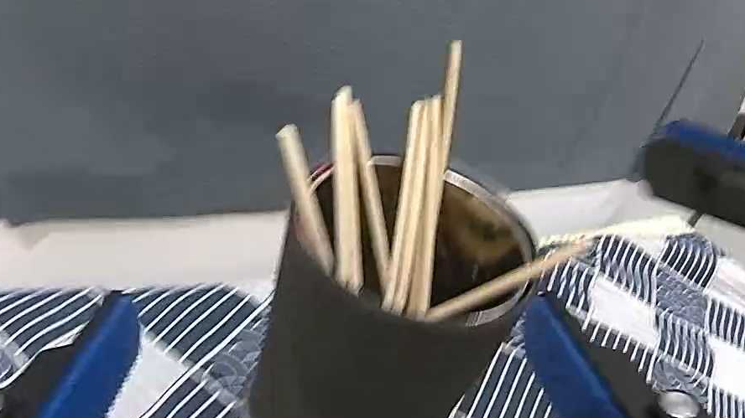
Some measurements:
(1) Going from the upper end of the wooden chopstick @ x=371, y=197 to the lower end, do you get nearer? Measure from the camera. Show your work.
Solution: Ends: lower x=388, y=295; upper x=354, y=99
Axis, upper to lower (right, down, forward): x=0.16, y=0.96, z=0.22
Result: no
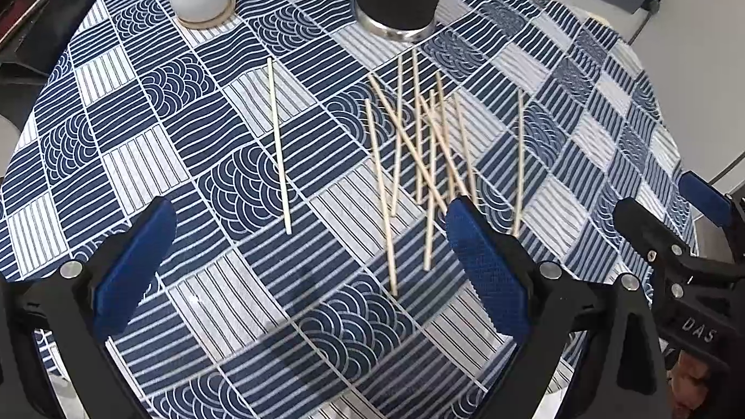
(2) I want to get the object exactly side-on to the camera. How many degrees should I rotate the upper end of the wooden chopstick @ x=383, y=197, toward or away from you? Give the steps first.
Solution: Ends: upper x=366, y=98; lower x=395, y=296
Axis, lower to upper (right, down, forward): x=-0.13, y=-0.95, z=0.28
Result: turn it 19 degrees toward me
